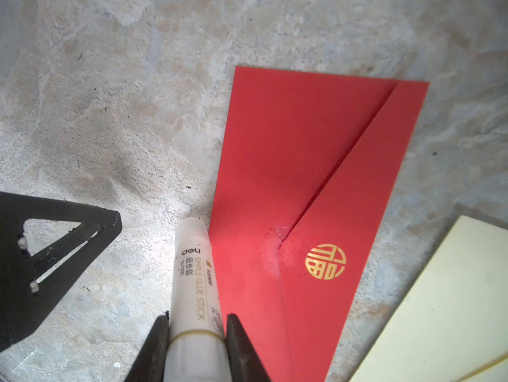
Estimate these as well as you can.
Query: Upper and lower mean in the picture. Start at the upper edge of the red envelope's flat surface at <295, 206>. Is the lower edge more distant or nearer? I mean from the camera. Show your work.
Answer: Normal (right, down, forward): (0.04, 0.14, -0.99)
Result: More distant
